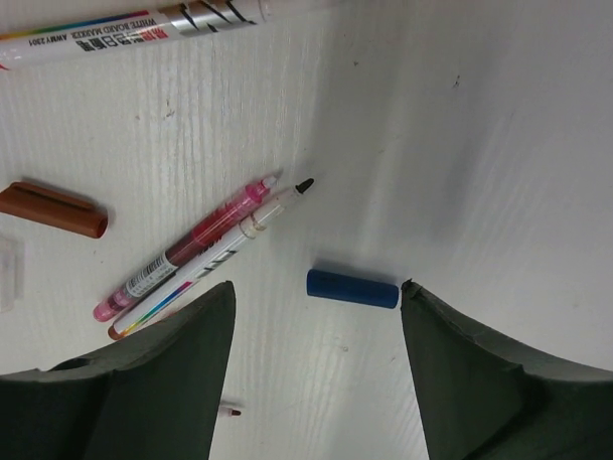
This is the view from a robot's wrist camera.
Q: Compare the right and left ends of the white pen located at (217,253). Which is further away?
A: left
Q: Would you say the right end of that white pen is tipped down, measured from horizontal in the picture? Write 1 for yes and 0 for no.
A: 0
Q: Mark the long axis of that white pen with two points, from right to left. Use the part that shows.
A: (312,178) and (111,338)
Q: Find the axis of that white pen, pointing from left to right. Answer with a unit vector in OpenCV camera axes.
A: x=0.75, y=-0.56, z=-0.35
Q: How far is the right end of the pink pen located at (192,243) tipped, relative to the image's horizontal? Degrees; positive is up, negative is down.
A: 38
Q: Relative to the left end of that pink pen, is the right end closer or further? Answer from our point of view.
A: closer
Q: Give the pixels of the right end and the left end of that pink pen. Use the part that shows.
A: (277,176) and (96,320)
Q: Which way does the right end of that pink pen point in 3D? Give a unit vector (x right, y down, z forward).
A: x=0.76, y=-0.54, z=-0.36
